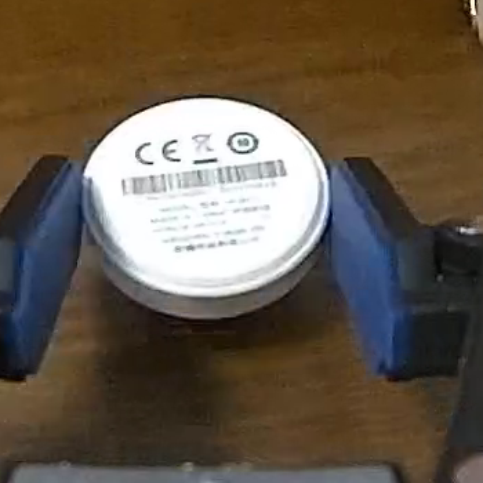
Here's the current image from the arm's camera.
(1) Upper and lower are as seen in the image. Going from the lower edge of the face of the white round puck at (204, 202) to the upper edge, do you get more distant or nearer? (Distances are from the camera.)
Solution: more distant
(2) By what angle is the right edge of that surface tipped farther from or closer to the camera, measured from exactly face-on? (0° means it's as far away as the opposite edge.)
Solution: closer to the camera by 3 degrees
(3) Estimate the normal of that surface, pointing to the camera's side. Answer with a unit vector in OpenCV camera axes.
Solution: (-0.02, -0.61, -0.79)
